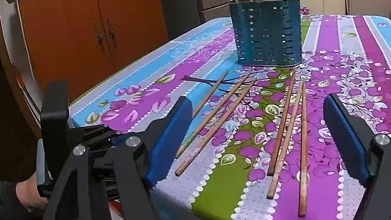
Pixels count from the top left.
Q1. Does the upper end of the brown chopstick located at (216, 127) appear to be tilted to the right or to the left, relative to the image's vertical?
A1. Right

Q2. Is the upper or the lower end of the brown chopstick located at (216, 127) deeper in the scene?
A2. Upper

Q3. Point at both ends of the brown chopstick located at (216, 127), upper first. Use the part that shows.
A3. (256, 78) and (176, 175)

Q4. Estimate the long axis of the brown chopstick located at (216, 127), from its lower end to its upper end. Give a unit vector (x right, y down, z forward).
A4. (0.60, -0.59, 0.54)

